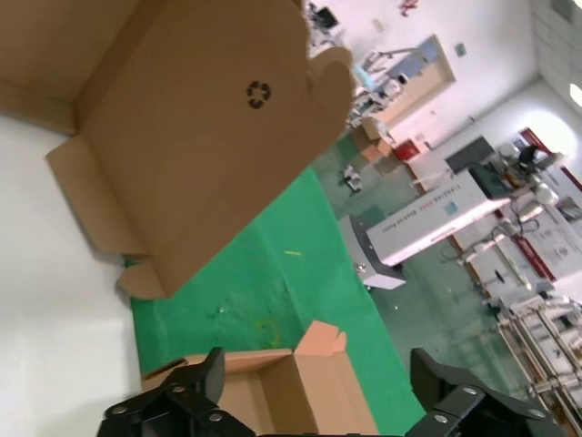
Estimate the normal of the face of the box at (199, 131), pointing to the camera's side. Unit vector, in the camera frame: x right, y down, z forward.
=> x=-0.54, y=0.12, z=-0.83
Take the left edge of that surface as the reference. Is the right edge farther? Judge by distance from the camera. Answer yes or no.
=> No.
